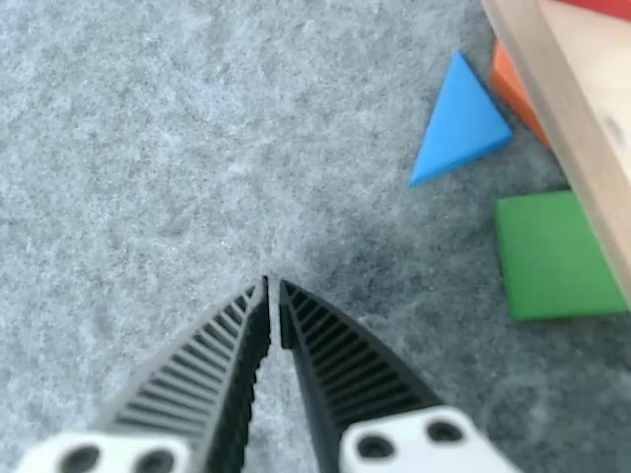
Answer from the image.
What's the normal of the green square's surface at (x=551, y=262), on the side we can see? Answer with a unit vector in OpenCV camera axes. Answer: (-0.28, -0.08, -0.96)
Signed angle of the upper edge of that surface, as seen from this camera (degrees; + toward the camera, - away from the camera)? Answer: -2
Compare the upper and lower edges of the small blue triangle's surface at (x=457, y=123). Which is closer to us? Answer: the lower edge
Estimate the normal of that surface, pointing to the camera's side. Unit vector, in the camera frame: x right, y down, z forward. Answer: (-0.29, -0.09, -0.95)
